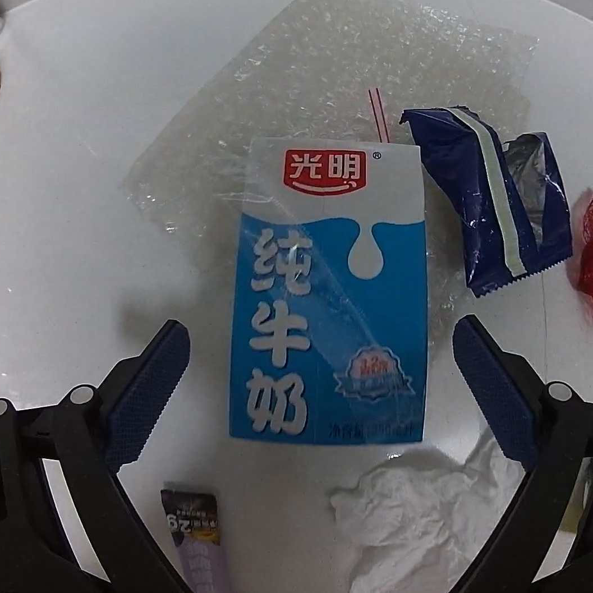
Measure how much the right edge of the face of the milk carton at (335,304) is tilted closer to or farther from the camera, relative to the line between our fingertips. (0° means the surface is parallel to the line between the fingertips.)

0°

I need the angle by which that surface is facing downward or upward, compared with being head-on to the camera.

upward by 4°

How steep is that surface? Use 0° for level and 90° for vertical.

3°

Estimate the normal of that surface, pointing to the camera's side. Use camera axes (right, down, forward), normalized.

[-0.05, -0.09, -0.99]

